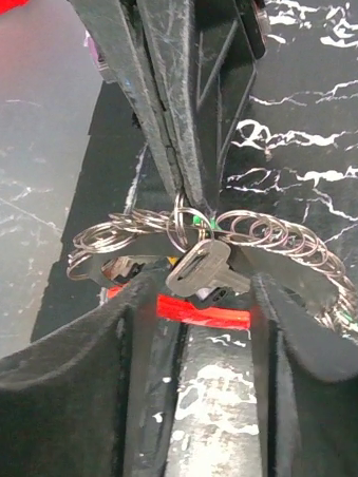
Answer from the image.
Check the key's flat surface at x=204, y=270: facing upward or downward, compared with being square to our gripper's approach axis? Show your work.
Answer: Normal (right, down, forward): x=0.06, y=0.67, z=-0.74
Fingers: x=0.05, y=-0.78, z=0.62
Result: upward
